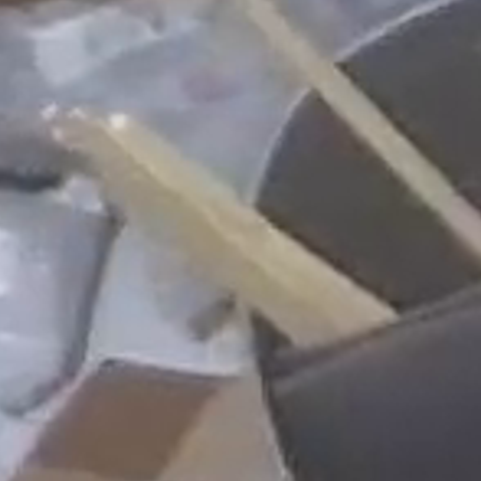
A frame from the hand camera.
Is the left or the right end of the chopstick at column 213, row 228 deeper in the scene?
The right end.
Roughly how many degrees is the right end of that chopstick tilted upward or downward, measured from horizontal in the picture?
Downward by 37 degrees.
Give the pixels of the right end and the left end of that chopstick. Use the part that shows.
column 372, row 343 and column 58, row 109
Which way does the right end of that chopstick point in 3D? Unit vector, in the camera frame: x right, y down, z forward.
(0.73, 0.56, 0.40)
